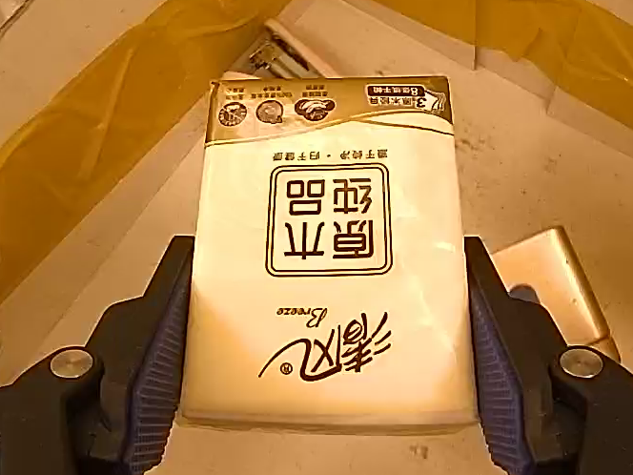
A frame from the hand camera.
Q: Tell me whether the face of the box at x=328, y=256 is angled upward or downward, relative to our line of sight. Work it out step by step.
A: Normal (right, down, forward): x=-0.04, y=-0.33, z=-0.94
Result: Up
